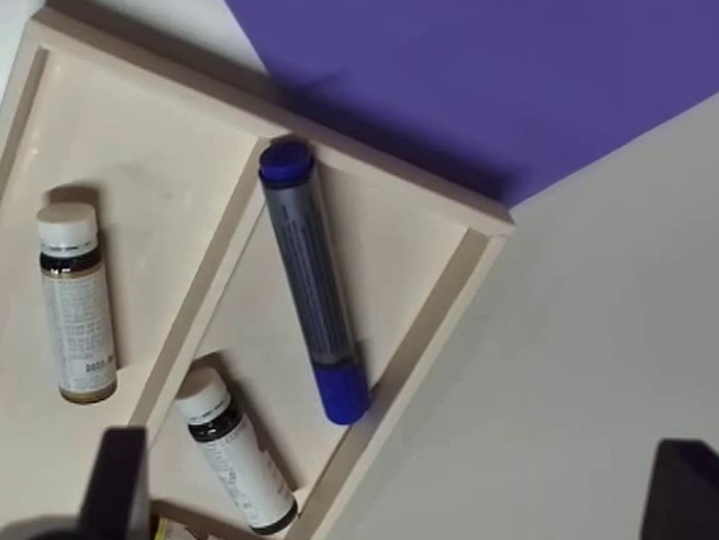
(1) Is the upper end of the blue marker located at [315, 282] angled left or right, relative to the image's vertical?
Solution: left
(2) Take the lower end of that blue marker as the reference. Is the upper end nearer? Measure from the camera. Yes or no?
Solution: yes
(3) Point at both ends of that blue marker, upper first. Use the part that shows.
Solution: [280, 137] and [350, 425]
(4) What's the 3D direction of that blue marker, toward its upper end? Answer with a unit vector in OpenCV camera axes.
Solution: x=-0.15, y=-0.75, z=-0.65
